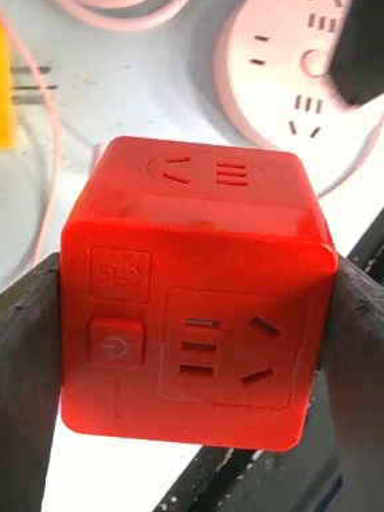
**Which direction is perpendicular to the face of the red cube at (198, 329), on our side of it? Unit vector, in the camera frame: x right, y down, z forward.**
x=-0.01, y=0.42, z=-0.91

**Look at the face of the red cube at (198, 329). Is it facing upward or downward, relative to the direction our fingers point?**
up

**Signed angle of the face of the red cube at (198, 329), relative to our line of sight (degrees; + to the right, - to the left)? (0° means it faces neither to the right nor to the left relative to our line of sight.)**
0

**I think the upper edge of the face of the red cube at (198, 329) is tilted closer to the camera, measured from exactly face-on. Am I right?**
yes

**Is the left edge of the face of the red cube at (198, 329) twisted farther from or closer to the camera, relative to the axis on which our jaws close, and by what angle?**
closer by 1°

